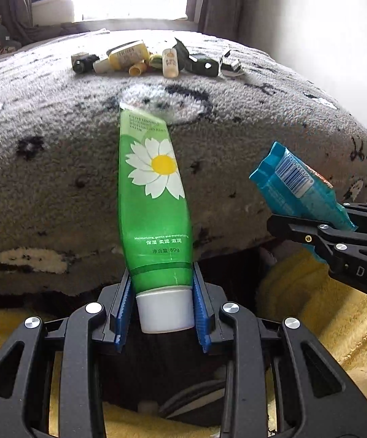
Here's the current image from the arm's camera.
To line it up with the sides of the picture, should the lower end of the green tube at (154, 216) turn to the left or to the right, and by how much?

Turn it left by 8°.

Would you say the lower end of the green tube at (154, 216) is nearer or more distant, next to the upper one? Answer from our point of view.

Nearer.

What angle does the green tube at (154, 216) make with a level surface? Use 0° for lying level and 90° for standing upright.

6°.

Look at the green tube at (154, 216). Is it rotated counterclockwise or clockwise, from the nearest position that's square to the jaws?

CCW.

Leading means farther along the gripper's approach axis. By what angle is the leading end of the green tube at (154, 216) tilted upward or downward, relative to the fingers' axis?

Up by 47°.

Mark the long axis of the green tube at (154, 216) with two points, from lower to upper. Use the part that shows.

(170, 331) and (139, 101)

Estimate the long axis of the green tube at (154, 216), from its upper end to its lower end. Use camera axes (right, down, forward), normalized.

[0.18, 0.88, -0.44]

